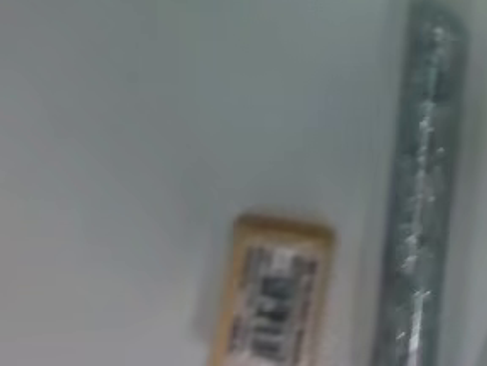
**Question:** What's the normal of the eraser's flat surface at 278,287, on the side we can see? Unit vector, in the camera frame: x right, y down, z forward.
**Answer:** x=-0.16, y=0.12, z=-0.98

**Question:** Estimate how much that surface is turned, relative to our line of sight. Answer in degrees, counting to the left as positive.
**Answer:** 7

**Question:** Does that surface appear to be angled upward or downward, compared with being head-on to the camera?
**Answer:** Downward

